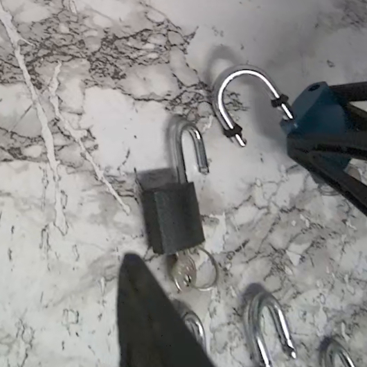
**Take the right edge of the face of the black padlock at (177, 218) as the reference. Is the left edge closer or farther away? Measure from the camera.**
closer

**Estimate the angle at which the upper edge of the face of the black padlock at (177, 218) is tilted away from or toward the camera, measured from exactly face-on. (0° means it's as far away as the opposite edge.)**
0 deg

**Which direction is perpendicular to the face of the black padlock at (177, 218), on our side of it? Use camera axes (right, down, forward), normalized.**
[0.74, -0.05, -0.67]

